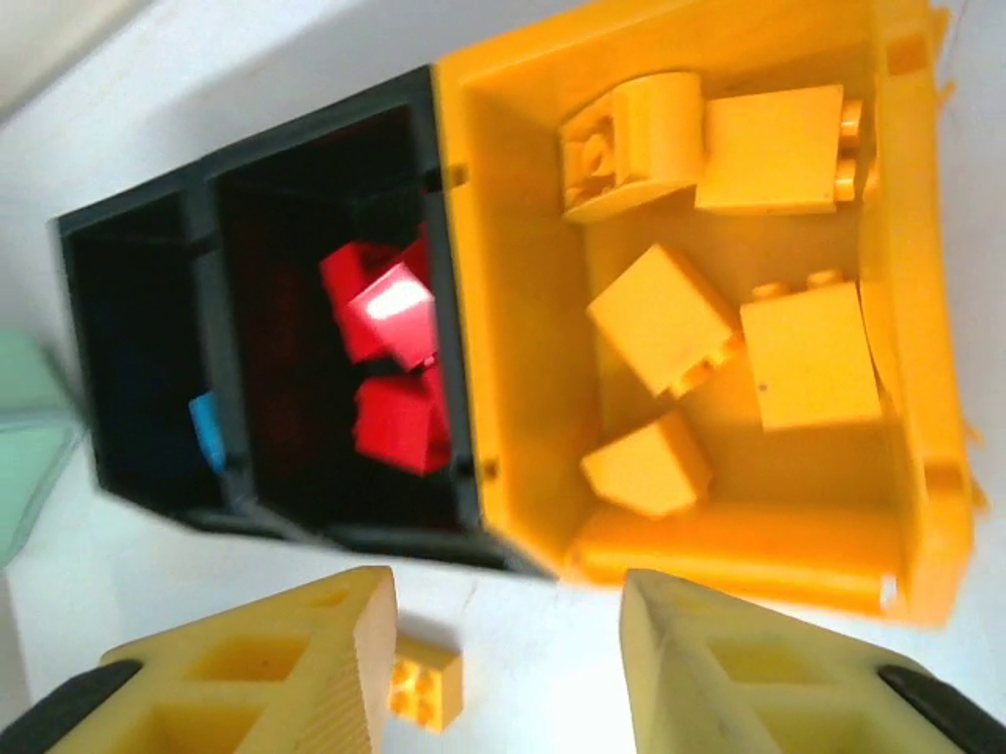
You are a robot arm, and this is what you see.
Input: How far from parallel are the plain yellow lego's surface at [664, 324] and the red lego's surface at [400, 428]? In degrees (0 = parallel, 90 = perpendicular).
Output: 2 deg
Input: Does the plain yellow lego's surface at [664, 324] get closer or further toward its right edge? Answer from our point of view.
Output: Closer
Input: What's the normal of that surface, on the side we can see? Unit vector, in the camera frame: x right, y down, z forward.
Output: (-0.51, 0.10, -0.85)
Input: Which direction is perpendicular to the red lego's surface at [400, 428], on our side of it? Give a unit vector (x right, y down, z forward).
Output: (-0.50, 0.12, -0.86)
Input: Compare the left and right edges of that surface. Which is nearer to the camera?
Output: The right edge
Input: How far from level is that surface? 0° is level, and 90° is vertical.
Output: 1 deg
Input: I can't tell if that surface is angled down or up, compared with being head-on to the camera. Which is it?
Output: Down
